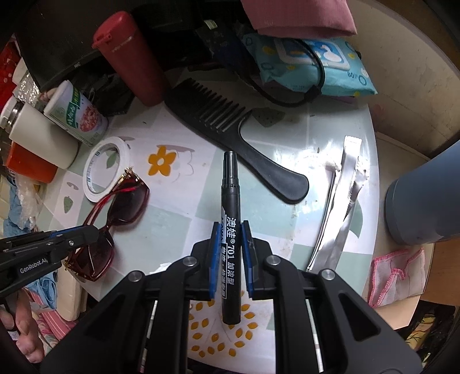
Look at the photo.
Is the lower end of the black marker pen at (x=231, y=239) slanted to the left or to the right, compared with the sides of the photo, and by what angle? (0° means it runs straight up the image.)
0 deg
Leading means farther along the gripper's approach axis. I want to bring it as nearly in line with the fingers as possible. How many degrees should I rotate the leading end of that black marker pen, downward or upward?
turn it down by 59 deg
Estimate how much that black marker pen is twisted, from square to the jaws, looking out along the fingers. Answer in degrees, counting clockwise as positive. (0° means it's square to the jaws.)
-1
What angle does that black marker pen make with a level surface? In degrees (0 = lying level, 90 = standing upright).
2 deg
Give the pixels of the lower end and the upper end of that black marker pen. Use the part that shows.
(x=231, y=324) and (x=230, y=151)
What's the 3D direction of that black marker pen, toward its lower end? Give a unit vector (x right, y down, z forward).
[0.01, 0.96, -0.26]
